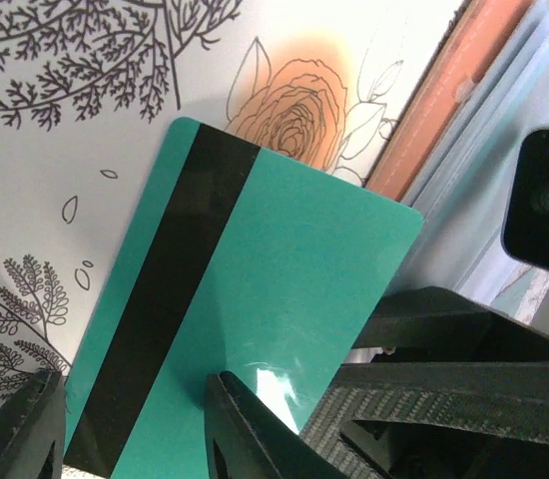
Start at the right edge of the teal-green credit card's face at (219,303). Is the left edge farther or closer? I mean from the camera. Closer
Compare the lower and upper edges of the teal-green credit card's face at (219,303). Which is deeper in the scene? The lower edge
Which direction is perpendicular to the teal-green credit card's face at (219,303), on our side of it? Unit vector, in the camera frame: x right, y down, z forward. x=0.32, y=0.27, z=-0.91
